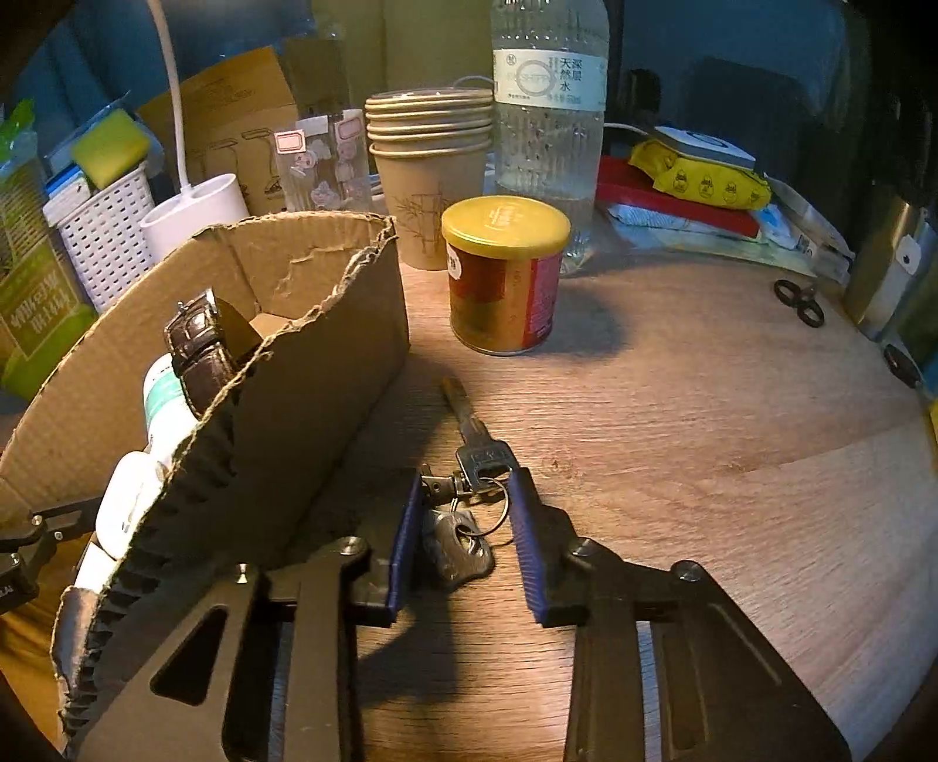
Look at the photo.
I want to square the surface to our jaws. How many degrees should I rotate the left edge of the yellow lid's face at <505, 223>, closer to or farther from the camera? Turn it closer to the camera by 1°.
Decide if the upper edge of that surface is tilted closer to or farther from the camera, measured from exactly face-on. Farther from the camera.
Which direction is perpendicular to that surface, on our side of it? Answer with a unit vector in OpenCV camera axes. (0.00, -0.64, -0.77)
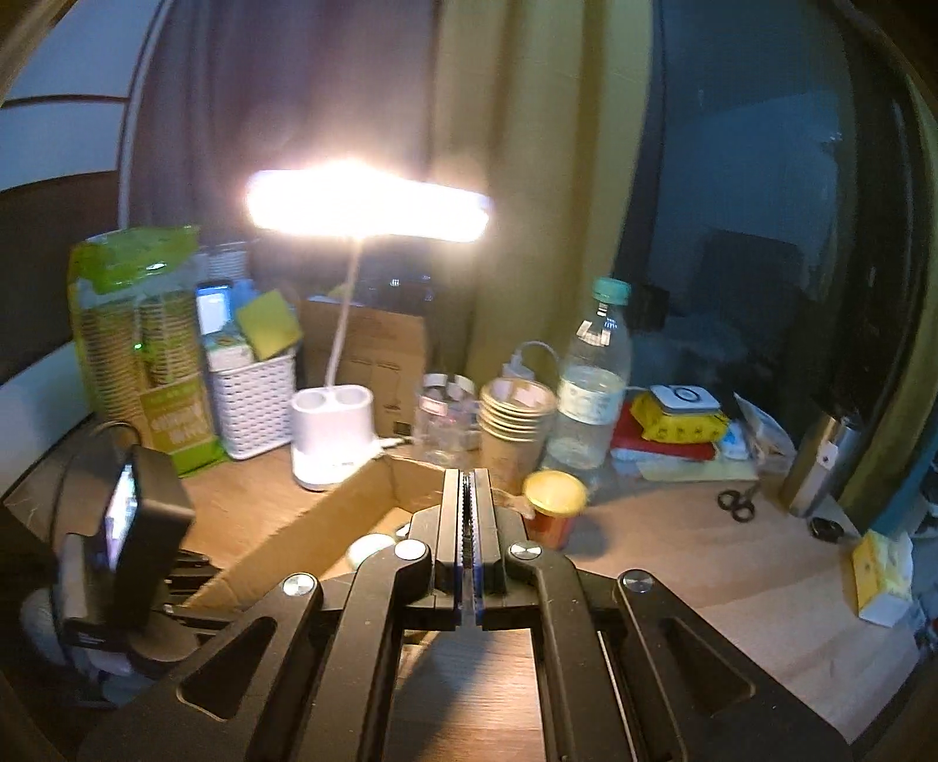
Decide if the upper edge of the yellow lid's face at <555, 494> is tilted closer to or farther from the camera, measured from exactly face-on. Farther from the camera.
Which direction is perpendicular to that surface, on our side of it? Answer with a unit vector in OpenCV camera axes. (0.10, -0.90, -0.43)
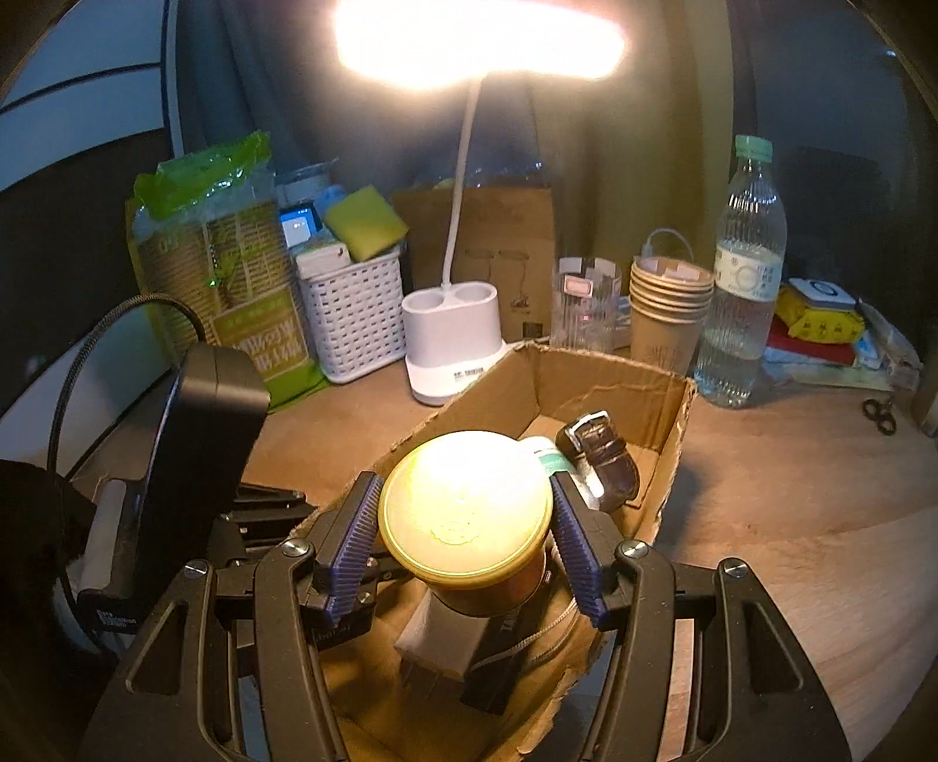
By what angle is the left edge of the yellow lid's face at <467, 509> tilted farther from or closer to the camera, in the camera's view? Farther from the camera by 3°.
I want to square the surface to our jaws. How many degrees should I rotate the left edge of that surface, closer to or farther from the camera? Turn it closer to the camera by 3°.
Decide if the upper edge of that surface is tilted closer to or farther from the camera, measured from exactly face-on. Farther from the camera.
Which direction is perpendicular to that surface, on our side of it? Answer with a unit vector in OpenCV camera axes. (-0.04, -0.73, -0.69)
